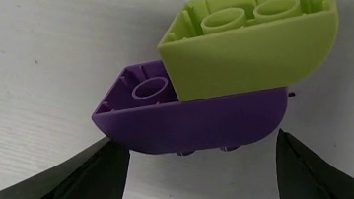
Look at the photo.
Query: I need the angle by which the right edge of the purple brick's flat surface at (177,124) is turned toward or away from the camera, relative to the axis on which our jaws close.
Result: toward by 7°
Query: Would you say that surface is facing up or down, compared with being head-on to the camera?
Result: down
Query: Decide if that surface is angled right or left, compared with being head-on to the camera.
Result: left
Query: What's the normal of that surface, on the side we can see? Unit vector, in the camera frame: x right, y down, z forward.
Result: [-0.21, 0.64, -0.73]
